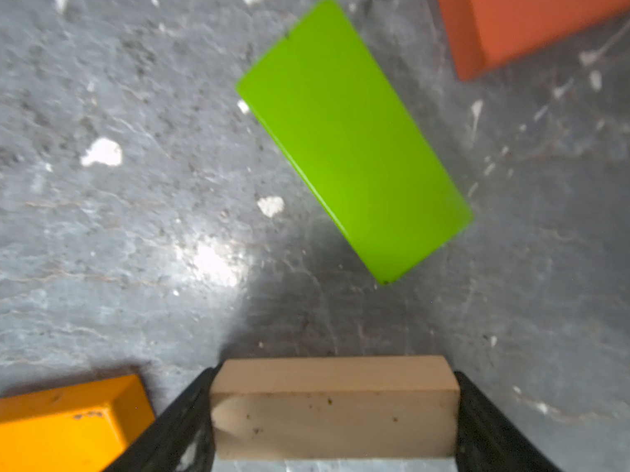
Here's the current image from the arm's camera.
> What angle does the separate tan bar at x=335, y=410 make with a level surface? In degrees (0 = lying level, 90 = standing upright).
0°
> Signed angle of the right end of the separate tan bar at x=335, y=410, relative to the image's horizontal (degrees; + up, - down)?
1
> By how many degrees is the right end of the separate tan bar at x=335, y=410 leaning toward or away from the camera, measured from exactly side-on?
Toward by 3°
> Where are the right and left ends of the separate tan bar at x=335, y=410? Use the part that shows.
x=463, y=409 and x=206, y=411
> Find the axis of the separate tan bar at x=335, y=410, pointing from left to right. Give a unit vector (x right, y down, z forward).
[0.99, -0.03, -0.12]
